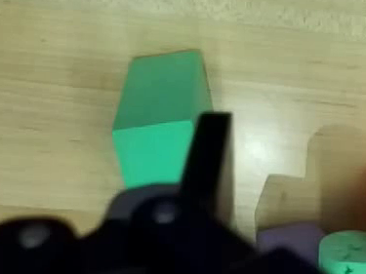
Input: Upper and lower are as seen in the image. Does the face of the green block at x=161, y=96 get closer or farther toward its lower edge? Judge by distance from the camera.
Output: closer
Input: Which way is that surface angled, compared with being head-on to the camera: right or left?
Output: left
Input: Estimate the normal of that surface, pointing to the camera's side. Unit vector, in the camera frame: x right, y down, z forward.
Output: x=-0.22, y=-0.86, z=-0.47
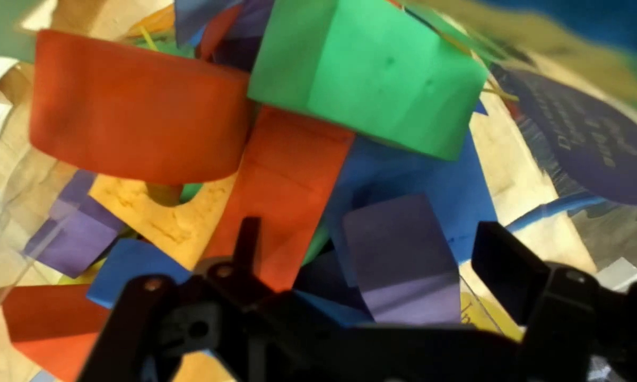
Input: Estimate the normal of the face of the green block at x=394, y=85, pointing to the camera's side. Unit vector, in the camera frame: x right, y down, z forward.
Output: x=0.54, y=0.31, z=-0.78
